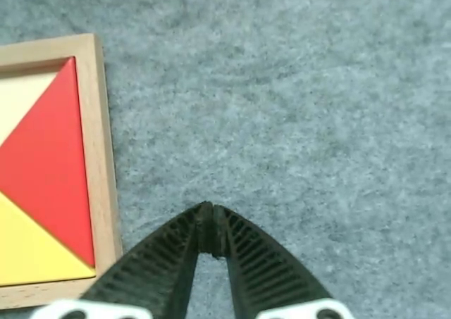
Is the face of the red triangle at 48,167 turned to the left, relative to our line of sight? Yep.
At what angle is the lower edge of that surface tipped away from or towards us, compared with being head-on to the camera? Towards by 2 deg.
